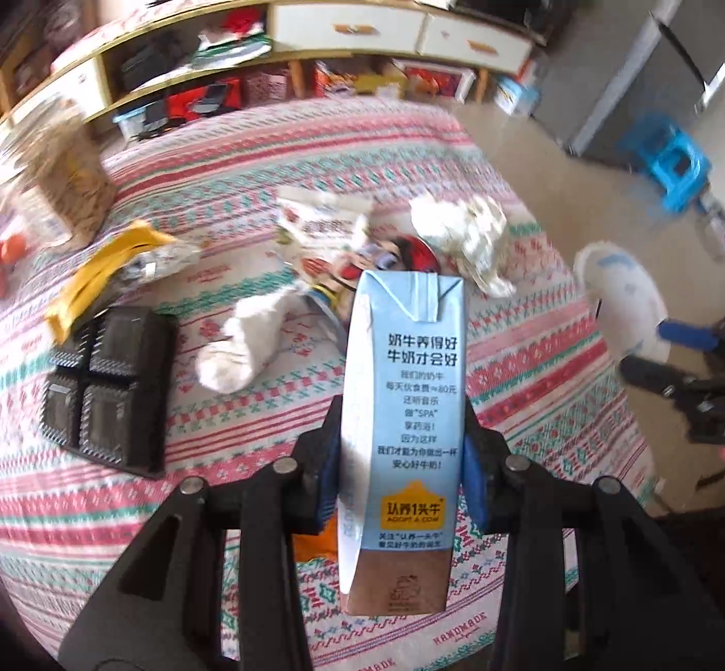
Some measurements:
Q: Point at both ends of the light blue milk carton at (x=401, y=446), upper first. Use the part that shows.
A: (x=405, y=271) and (x=397, y=617)
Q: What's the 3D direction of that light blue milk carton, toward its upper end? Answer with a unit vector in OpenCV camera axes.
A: x=0.05, y=-0.97, z=0.22
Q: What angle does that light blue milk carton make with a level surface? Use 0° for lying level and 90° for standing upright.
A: 9°
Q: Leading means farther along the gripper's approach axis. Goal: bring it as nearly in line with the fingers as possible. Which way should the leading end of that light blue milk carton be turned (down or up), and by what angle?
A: turn it down by 60°
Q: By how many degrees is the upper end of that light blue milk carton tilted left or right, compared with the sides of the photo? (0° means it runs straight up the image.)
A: right by 1°
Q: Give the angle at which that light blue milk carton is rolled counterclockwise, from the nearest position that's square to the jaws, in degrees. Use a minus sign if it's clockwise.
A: -1
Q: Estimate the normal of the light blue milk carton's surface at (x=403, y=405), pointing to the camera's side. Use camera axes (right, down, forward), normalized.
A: x=-0.03, y=-0.21, z=-0.98
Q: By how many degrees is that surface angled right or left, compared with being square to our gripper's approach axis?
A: right by 5°
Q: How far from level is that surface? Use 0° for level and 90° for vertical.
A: 13°
